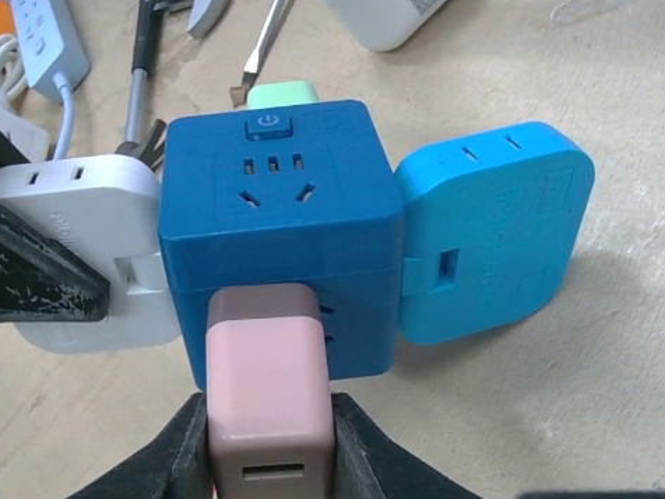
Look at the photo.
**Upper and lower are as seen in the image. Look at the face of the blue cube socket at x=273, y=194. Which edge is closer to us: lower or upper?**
lower

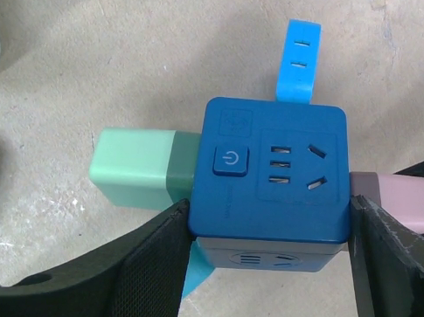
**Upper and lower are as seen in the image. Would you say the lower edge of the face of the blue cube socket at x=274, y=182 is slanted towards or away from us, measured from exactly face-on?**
towards

